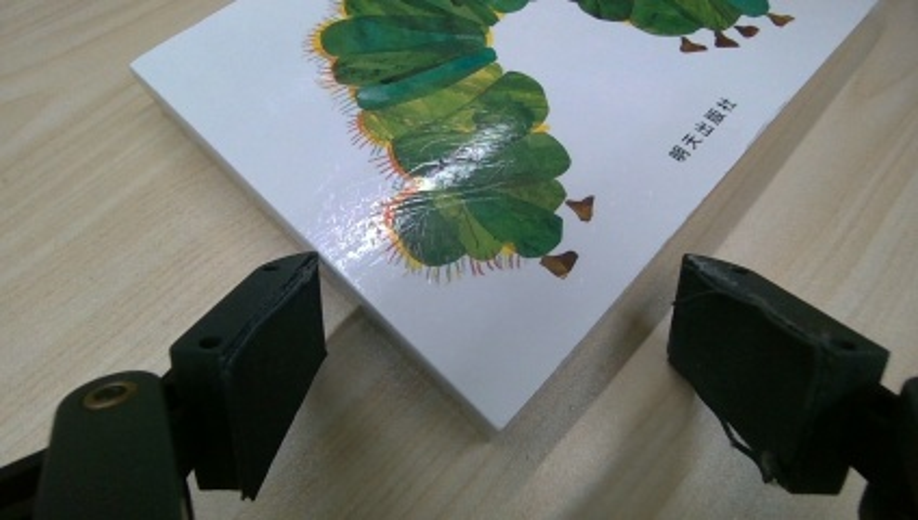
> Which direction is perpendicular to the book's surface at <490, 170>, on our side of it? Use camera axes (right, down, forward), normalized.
[0.03, -0.42, -0.91]
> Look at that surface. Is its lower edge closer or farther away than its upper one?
closer
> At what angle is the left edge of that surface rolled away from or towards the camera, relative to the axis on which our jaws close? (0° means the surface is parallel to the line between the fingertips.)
towards by 2 deg
